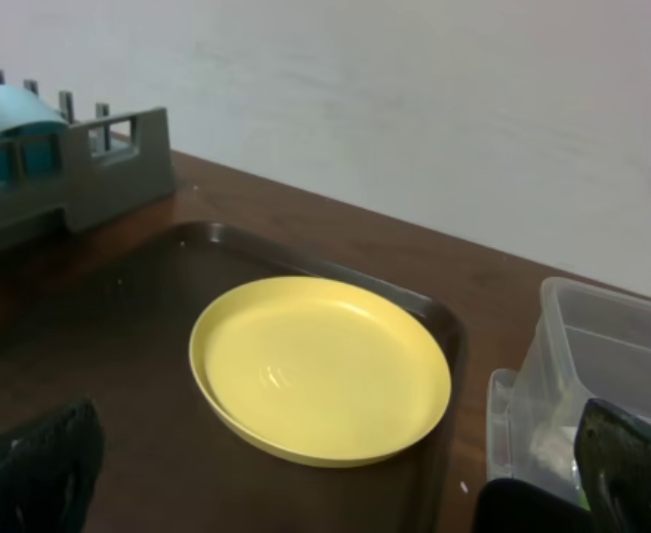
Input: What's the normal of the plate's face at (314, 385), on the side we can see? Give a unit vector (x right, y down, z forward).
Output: [0.15, -0.84, -0.52]
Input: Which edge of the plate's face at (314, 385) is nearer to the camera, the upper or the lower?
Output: lower
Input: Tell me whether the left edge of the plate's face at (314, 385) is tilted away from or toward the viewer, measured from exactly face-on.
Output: toward
